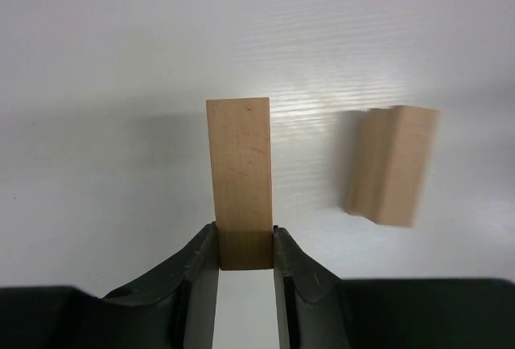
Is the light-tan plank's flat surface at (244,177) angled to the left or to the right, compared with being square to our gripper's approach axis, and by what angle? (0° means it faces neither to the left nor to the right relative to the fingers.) 1 deg right
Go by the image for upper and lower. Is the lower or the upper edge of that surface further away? Lower
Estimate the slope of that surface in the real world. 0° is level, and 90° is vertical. 3 deg
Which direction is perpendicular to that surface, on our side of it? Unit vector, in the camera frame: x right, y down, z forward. [0.01, 0.19, -0.98]
